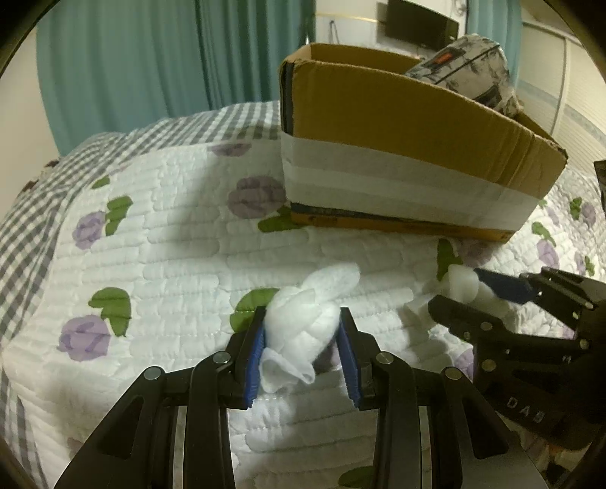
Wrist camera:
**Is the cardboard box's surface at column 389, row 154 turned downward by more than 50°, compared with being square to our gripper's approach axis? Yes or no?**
No

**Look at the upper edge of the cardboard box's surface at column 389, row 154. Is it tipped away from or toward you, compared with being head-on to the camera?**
Toward

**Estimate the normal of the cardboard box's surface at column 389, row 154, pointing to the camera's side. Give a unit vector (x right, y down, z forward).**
x=-0.08, y=0.78, z=-0.62

